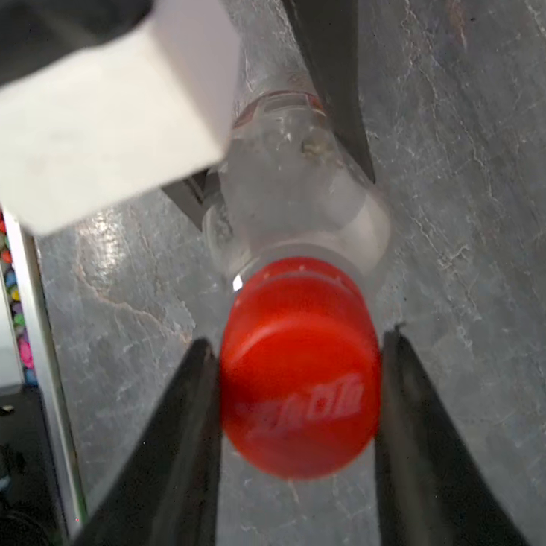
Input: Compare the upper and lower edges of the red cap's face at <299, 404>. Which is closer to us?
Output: the upper edge
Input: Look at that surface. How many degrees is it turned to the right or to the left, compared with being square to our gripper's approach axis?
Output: 0°
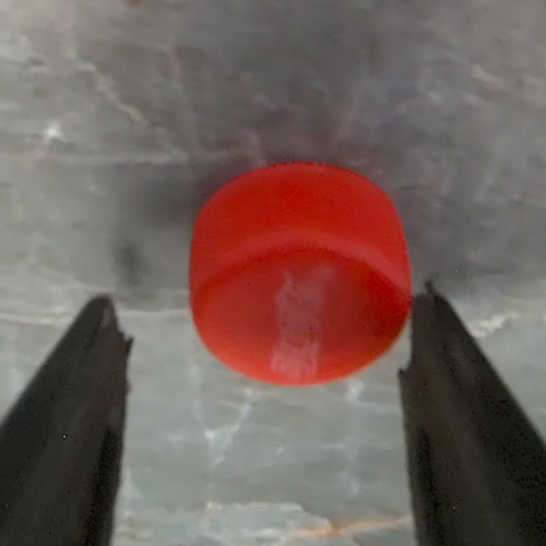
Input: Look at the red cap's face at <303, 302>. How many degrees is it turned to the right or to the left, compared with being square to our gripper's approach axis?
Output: to the right by 2°
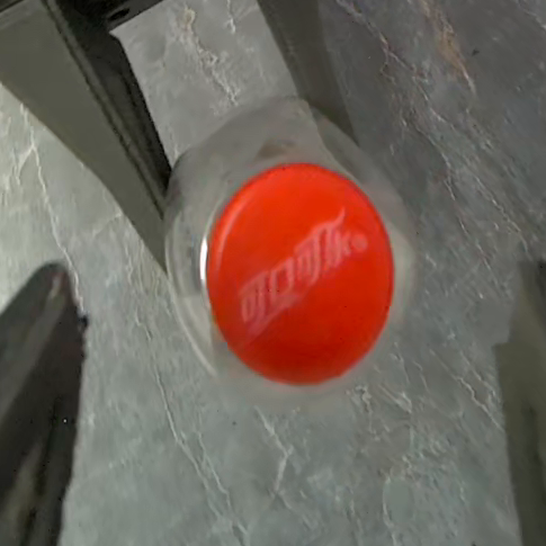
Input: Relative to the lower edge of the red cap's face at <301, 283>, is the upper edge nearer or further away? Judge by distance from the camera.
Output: nearer
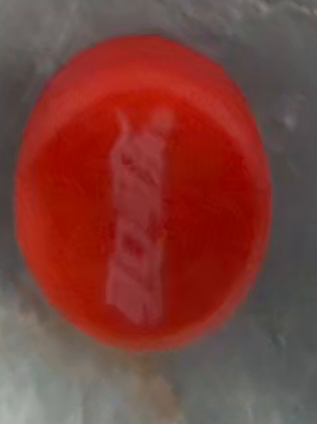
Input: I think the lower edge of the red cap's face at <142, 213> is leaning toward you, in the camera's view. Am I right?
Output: no
